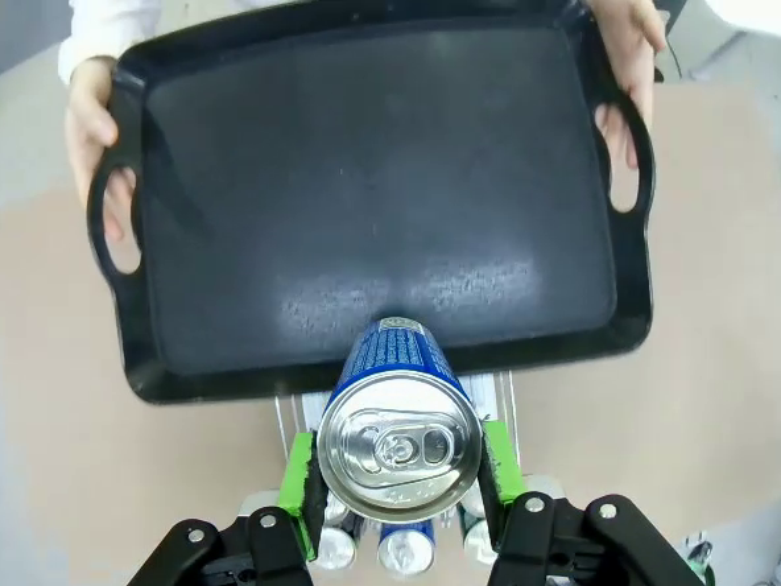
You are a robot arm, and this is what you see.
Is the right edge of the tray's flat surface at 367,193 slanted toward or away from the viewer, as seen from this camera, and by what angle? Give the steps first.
Normal (right, down, forward): [-0.04, 0.03, -1.00]
Result: 5° toward
